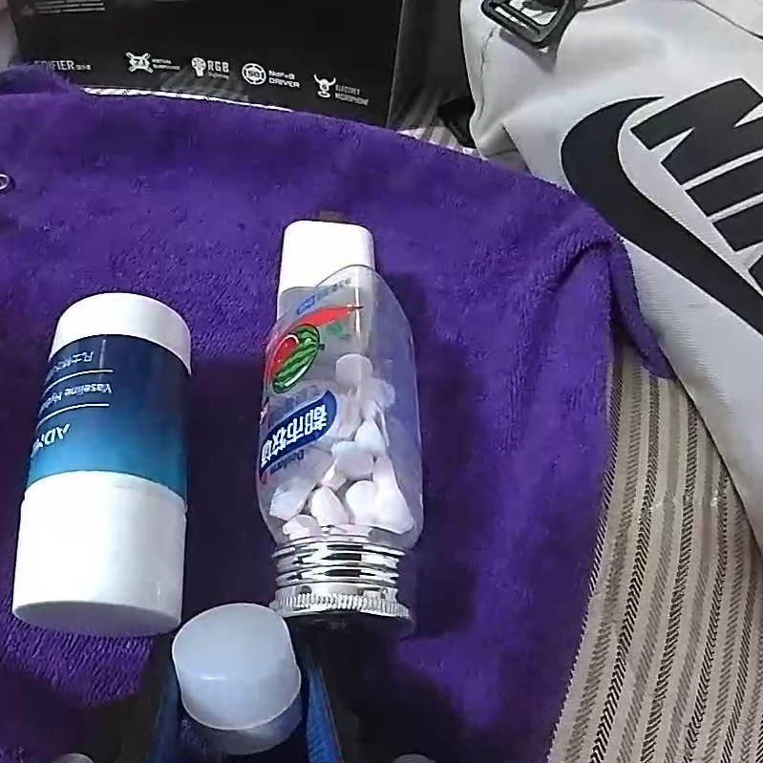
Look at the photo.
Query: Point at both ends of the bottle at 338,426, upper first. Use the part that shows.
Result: 328,219 and 339,634
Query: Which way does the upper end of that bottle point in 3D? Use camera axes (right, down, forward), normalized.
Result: [-0.06, -0.85, 0.53]
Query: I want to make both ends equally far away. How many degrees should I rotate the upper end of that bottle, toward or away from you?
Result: turn it 32° toward me
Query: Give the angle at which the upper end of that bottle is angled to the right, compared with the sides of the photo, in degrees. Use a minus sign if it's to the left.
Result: -2
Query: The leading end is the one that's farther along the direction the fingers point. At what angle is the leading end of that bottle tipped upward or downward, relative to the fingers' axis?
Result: 55° up
